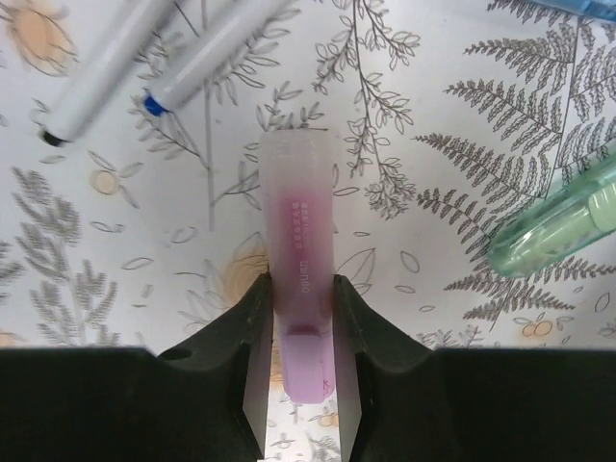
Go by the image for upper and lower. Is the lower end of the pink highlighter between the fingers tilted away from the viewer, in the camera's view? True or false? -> True.
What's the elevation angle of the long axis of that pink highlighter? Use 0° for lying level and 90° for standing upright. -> 3°.
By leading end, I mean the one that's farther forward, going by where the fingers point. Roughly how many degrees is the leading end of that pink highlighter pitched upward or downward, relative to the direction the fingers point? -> 64° up.
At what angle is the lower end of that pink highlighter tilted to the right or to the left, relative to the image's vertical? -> 2° right.
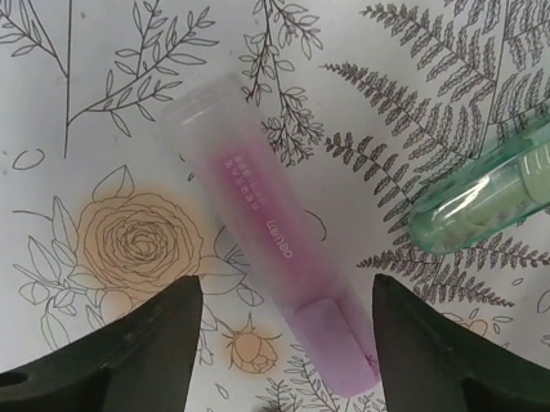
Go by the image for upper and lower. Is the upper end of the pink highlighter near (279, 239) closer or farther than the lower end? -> Closer.
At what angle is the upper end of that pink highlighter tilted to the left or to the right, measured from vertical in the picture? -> 30° left.
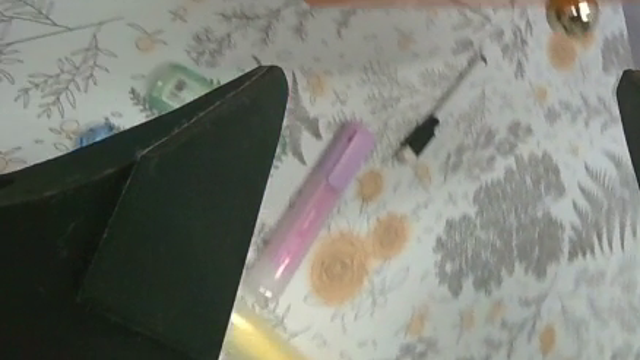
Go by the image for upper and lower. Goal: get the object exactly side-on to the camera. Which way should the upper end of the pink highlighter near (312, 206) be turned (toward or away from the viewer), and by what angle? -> Turn it 2° toward the viewer.
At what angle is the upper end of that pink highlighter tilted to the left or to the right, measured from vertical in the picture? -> 33° right.
